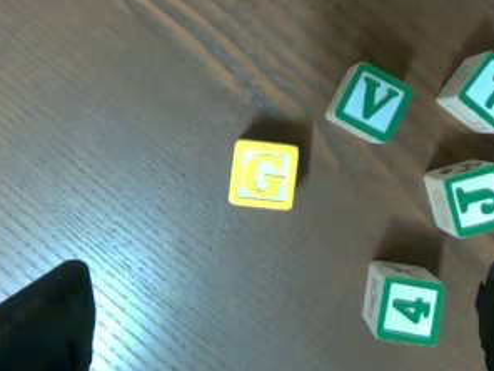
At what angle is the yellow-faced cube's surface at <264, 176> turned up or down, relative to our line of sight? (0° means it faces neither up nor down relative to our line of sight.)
5 degrees down
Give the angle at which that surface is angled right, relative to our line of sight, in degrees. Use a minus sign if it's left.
2
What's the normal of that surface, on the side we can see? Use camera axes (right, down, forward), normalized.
[0.00, 0.10, -0.99]
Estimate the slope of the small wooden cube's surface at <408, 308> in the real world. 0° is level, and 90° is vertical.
1 degree
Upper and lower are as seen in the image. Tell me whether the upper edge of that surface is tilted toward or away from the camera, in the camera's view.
toward
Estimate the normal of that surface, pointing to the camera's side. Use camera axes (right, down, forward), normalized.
[-0.02, 0.09, -1.00]
